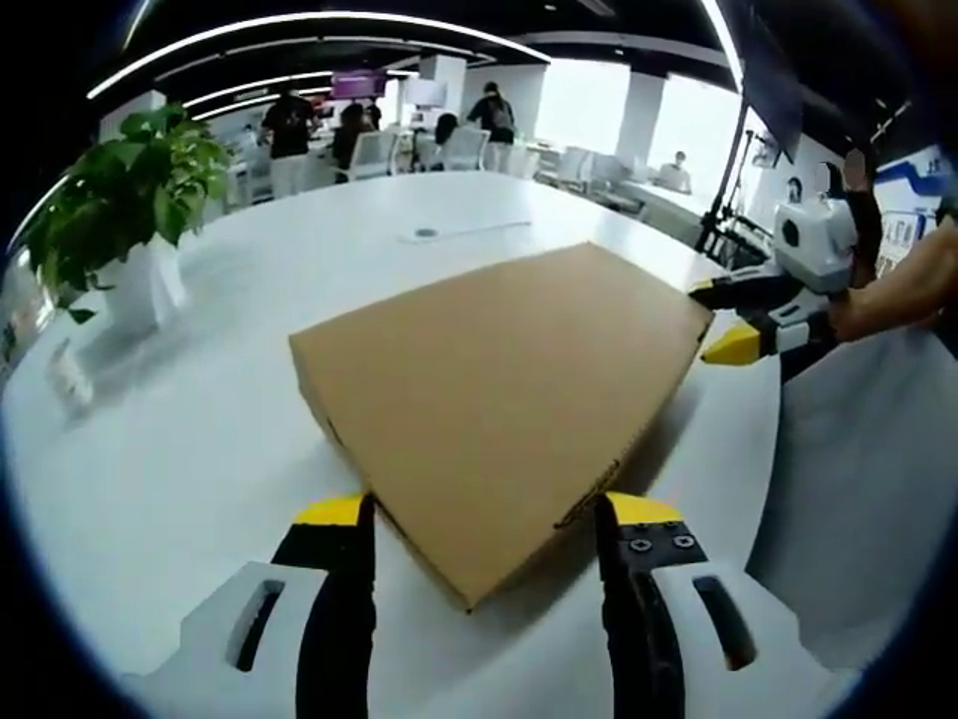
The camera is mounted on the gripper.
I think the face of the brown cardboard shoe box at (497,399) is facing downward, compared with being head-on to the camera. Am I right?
Nope.
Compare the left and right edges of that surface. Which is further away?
Right.
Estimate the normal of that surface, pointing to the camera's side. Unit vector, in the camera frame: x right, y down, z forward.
(0.13, -0.71, -0.69)
